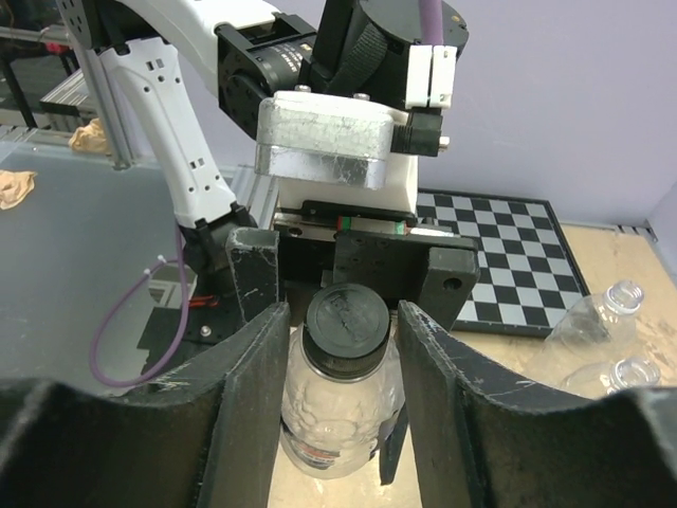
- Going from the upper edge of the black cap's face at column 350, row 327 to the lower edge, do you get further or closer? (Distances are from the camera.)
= closer
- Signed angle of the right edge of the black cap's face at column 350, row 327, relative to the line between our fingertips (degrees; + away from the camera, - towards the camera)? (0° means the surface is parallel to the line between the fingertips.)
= 3
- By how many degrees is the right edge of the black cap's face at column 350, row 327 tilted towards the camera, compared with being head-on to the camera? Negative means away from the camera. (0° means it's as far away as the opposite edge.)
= -4
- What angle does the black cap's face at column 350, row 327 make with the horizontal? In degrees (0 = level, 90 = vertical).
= 11 degrees
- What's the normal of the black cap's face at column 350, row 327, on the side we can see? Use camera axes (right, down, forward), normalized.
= (0.04, -0.53, -0.85)
